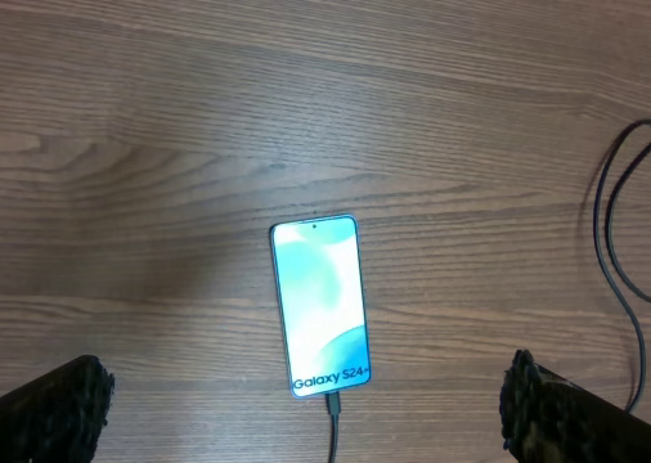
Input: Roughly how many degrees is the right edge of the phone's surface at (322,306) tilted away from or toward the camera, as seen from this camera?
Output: away from the camera by 14°
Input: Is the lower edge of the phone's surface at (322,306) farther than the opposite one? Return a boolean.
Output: true
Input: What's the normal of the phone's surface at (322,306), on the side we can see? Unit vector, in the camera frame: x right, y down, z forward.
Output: [0.24, 0.13, -0.96]
